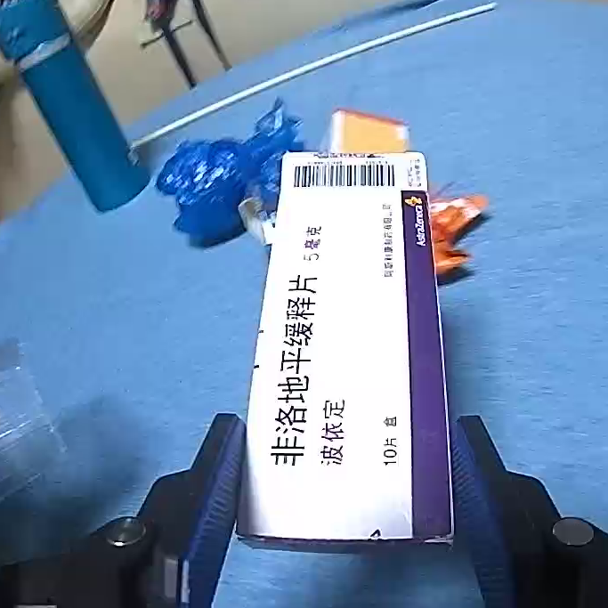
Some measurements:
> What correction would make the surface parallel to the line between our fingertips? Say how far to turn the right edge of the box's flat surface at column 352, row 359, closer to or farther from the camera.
Turn it farther from the camera by 5°.
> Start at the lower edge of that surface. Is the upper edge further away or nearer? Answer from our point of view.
Further away.
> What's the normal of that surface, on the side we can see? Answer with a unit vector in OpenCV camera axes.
[-0.13, -0.58, -0.81]
